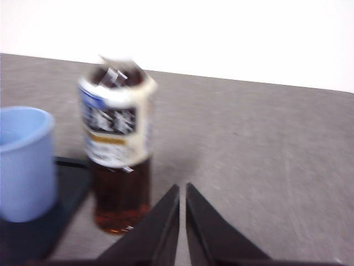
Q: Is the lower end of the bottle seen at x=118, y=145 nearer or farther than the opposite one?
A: farther
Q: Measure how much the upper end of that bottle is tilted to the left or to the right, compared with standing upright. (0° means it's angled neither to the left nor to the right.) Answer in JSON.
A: {"direction": "right", "degrees": 1}
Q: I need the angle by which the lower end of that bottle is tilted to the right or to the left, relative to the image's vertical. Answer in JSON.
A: {"direction": "right", "degrees": 1}
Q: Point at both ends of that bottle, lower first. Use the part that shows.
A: x=120, y=234 and x=116, y=59
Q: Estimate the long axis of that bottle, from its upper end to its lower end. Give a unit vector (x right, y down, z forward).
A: (-0.10, 0.85, 0.53)
